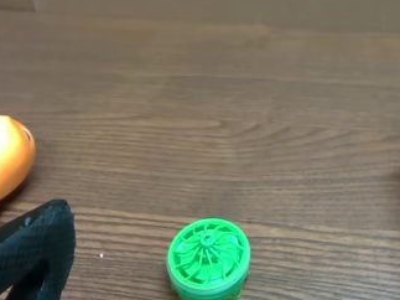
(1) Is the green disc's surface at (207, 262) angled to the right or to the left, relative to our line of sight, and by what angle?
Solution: 4 deg left
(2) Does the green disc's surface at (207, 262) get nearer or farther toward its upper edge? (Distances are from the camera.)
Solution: Farther
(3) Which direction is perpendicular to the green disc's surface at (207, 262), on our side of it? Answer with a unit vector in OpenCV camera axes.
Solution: x=-0.06, y=-0.74, z=-0.67
